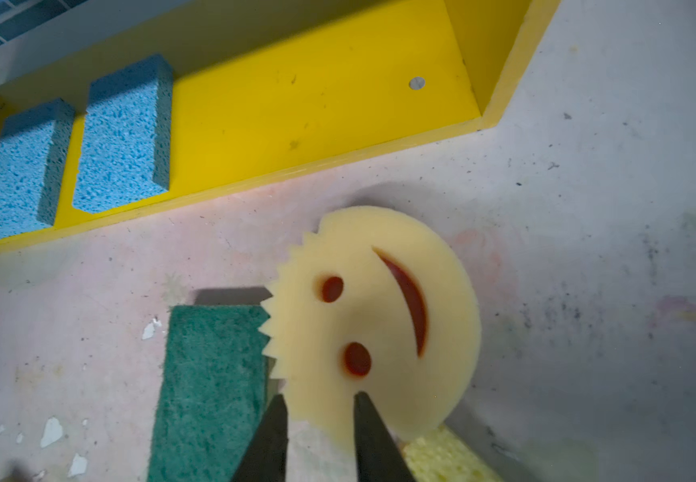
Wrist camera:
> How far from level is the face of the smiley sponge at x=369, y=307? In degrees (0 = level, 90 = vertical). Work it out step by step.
Normal (right, down, forward): [-0.15, -0.29, -0.94]
Up: [-0.14, -0.29, -0.95]
Result: 1°.
